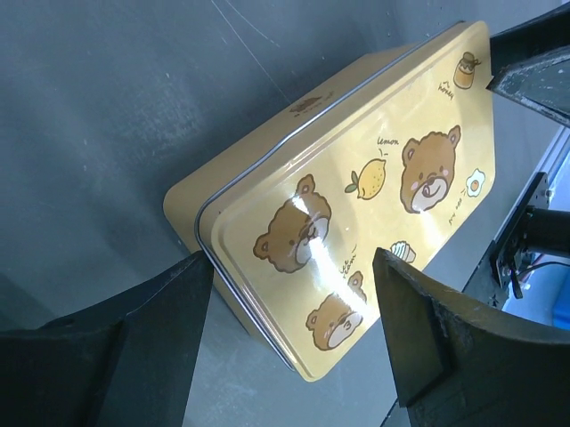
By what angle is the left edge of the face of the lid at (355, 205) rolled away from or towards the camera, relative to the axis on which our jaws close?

36 degrees towards

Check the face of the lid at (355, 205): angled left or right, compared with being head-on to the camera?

right

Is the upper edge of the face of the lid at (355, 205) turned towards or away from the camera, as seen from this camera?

towards

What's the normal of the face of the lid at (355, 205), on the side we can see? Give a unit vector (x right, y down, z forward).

x=0.55, y=0.23, z=-0.80

